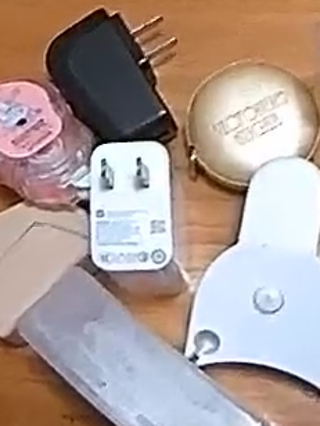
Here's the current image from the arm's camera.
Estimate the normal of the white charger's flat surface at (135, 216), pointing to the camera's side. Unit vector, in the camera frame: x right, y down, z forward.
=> [-0.15, -0.24, -0.96]
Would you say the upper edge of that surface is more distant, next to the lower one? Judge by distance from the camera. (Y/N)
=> Y
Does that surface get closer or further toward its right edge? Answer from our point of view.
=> Closer
